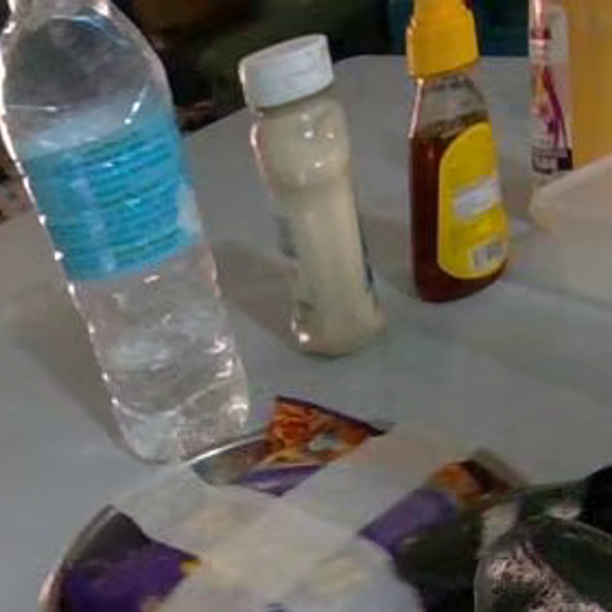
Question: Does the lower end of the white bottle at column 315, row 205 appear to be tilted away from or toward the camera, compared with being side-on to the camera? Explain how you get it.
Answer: Ends: lower column 347, row 353; upper column 279, row 43
Axis, upper to lower (right, down, forward): [0.24, 0.93, 0.28]
Result: away

